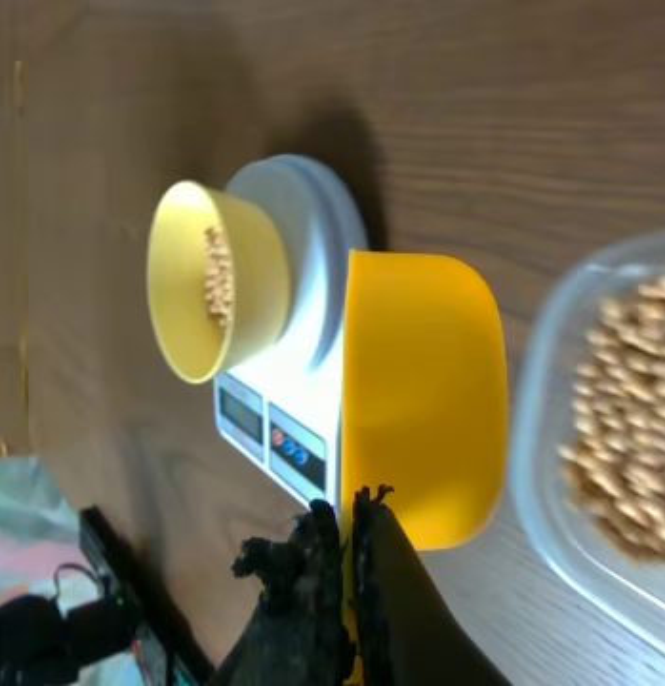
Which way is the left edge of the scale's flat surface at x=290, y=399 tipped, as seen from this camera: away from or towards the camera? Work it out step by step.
Normal (right, down, forward): [-0.79, 0.21, -0.58]
Result: away from the camera

